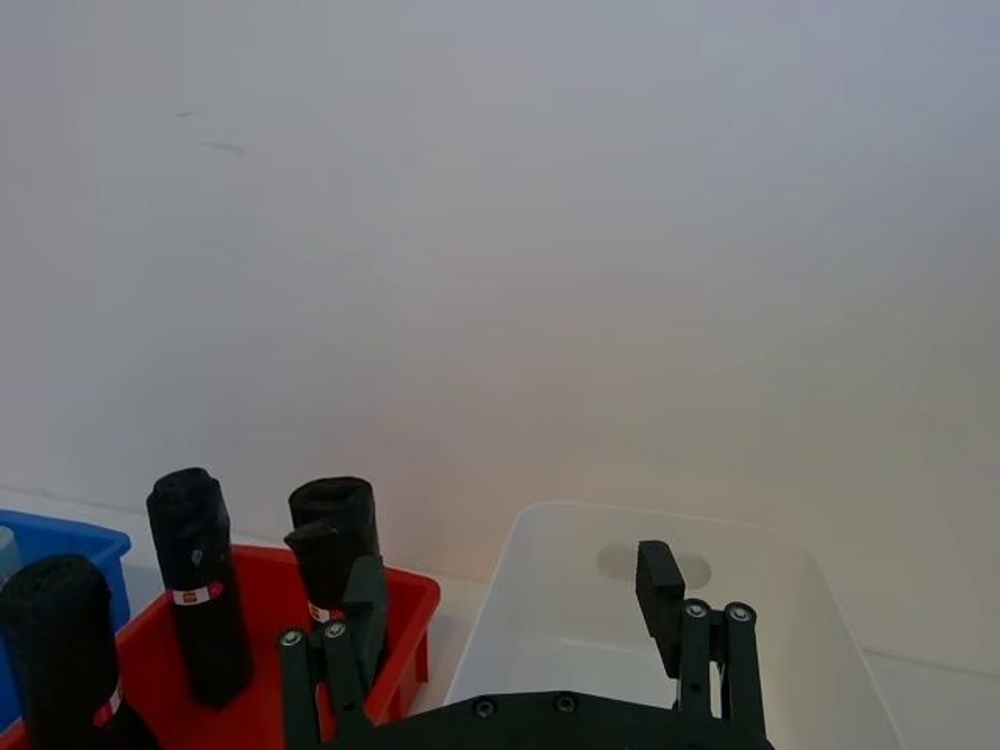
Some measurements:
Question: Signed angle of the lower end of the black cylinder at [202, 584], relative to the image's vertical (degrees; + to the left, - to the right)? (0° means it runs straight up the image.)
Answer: -12

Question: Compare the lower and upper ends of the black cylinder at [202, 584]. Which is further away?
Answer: lower

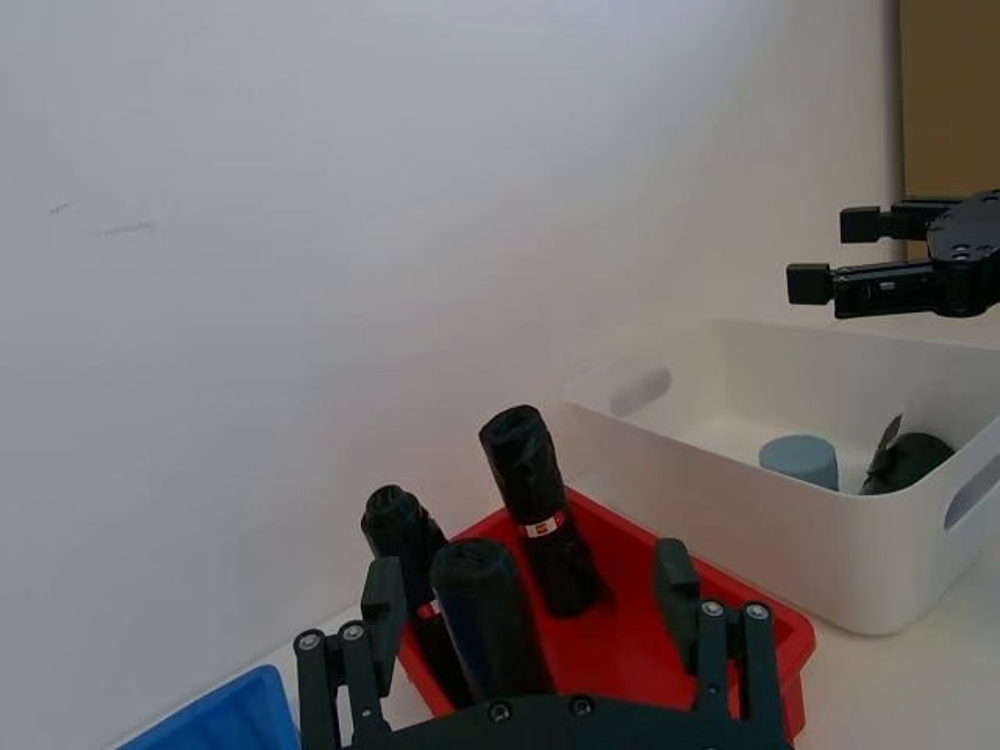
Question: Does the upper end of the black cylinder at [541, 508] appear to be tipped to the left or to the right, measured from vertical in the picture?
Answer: left

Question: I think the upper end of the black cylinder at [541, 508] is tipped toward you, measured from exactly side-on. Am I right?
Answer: yes

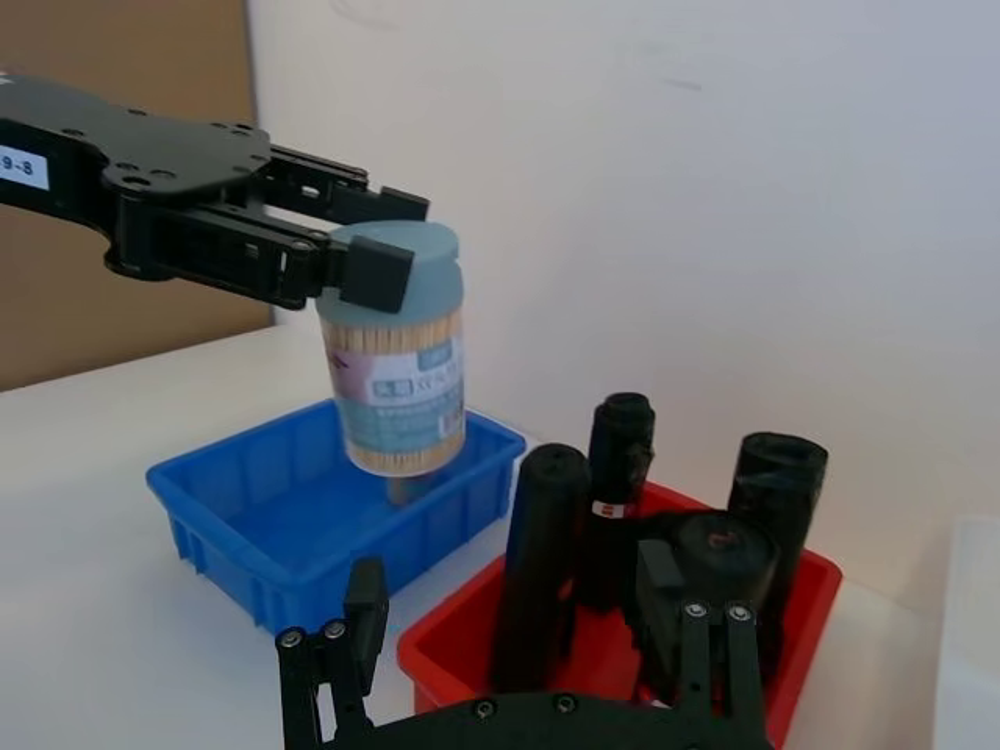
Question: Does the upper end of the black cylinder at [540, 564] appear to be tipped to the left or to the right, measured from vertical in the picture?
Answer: right

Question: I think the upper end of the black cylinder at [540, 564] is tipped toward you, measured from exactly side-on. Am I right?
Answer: yes

